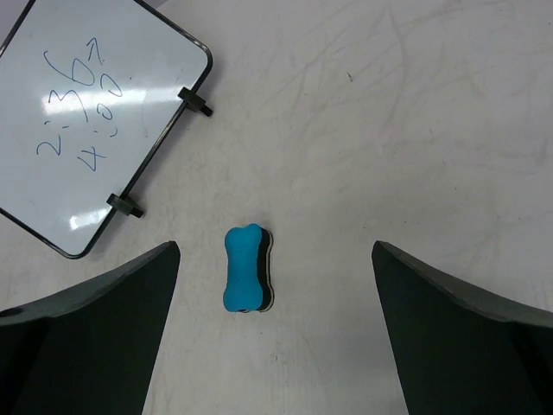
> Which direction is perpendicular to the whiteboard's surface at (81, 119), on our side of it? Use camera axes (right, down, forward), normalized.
[0.00, 0.04, -1.00]
